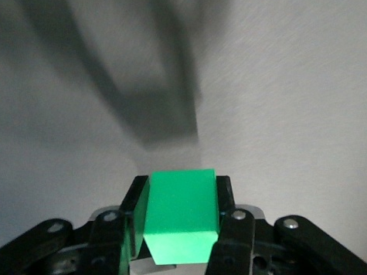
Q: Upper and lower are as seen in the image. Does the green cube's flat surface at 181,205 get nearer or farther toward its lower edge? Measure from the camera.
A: Nearer
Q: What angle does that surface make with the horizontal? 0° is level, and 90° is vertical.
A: 86 deg
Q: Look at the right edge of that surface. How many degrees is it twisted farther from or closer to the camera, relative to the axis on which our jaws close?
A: Closer by 1 deg
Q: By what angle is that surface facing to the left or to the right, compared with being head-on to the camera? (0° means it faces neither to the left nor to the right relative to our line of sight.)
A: Left by 5 deg
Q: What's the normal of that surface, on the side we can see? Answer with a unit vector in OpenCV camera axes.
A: (-0.07, -0.70, -0.71)
